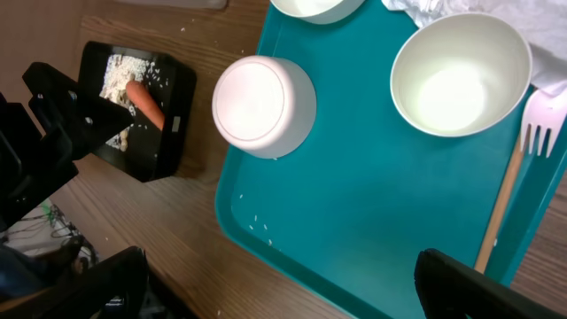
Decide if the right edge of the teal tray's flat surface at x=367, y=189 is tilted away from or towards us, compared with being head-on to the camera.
towards us

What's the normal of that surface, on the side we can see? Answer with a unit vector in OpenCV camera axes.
[-0.50, -0.02, -0.86]

